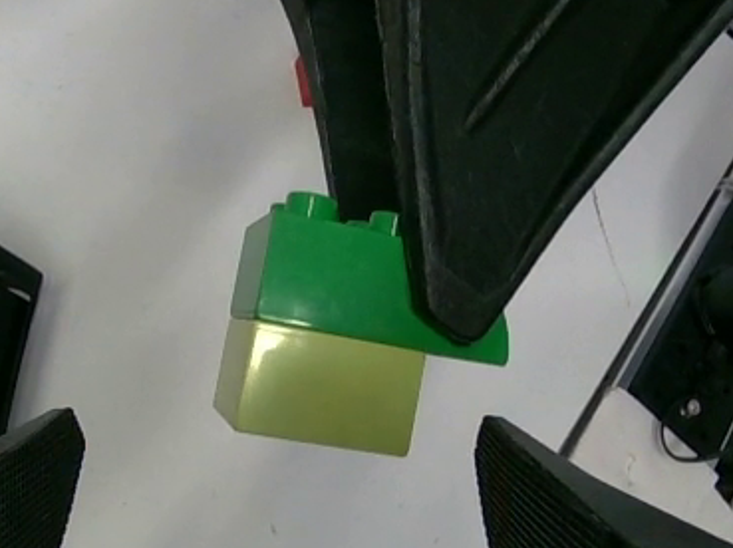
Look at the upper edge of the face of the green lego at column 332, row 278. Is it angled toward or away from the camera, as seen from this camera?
away
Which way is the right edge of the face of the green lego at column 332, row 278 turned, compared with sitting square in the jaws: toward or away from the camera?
away
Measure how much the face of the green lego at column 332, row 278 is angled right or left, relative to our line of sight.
16 degrees right
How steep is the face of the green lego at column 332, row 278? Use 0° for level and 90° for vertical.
8 degrees
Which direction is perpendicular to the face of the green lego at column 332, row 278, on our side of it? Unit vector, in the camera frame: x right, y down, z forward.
(0.31, -0.23, -0.92)
